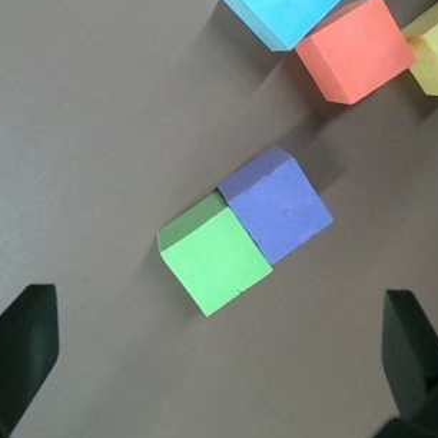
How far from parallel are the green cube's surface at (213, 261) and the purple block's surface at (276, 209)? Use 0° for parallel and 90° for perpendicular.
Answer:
1 degree
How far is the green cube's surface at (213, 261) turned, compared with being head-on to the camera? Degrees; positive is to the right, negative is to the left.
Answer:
6
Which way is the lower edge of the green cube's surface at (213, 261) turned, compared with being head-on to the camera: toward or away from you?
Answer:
away
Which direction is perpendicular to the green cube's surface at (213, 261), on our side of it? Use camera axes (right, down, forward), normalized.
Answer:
x=0.11, y=0.26, z=-0.96
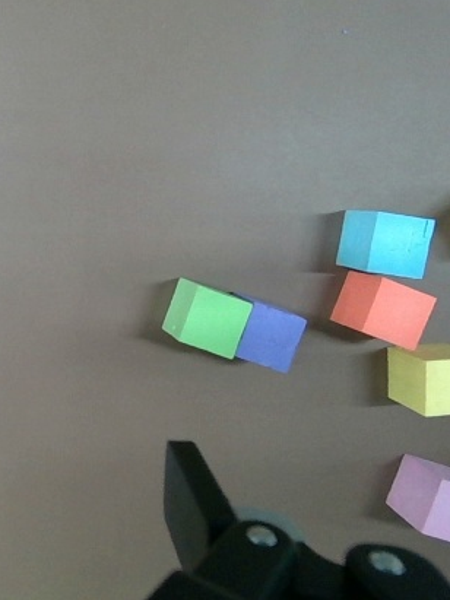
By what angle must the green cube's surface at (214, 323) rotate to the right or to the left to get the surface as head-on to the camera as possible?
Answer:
turn it 19 degrees left
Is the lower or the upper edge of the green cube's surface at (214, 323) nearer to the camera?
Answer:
upper
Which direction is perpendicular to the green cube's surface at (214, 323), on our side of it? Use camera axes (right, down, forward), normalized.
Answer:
x=0.33, y=0.16, z=-0.93
